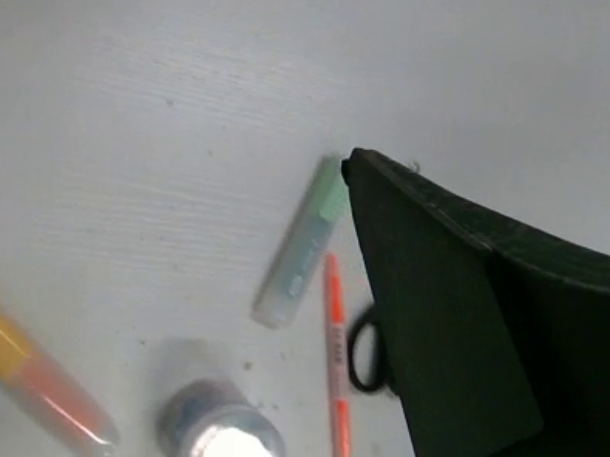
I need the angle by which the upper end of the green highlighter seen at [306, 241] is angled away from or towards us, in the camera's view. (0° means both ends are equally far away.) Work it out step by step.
Ends: upper [343, 159]; lower [268, 327]
Axis, lower to upper (right, down, forward): [0.42, -0.90, 0.13]
Result: Away by 7°
